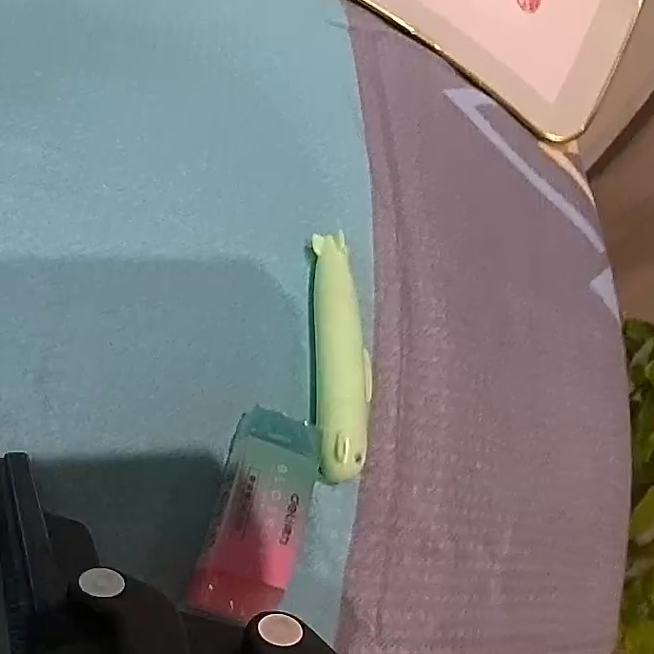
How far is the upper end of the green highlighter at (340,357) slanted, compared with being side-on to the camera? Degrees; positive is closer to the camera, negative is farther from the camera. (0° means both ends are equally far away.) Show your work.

Ends: upper (326,233); lower (343,482)
Axis, lower to upper (right, down, forward): x=-0.08, y=-0.88, z=0.46
Result: -26

